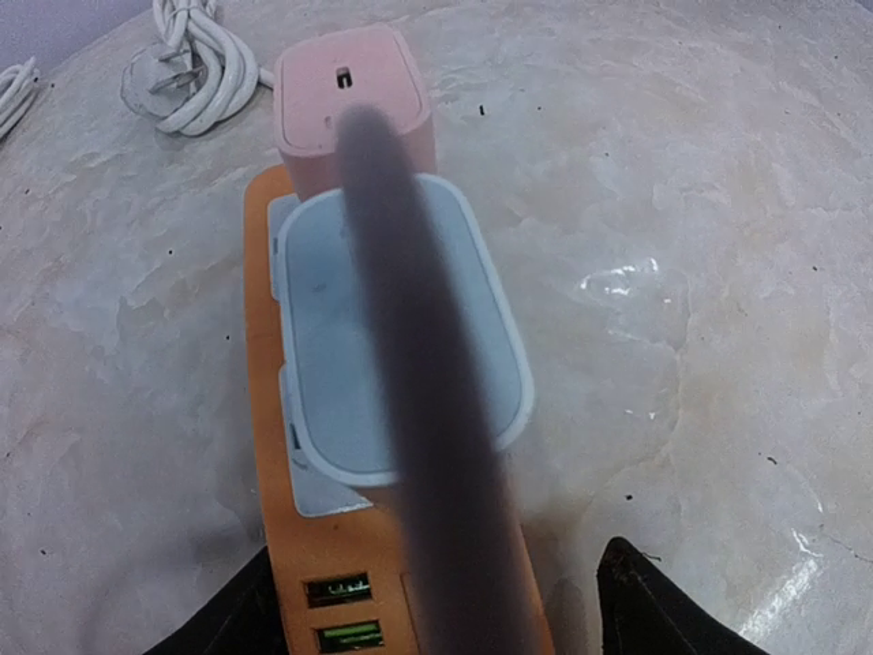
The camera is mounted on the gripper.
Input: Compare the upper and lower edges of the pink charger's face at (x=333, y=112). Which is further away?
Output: the upper edge
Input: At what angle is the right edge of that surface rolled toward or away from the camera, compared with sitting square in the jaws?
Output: 3 degrees toward the camera
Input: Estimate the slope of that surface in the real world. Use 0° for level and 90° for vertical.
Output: 2 degrees
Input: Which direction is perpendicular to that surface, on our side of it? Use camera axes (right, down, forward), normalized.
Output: (-0.07, -0.42, -0.91)
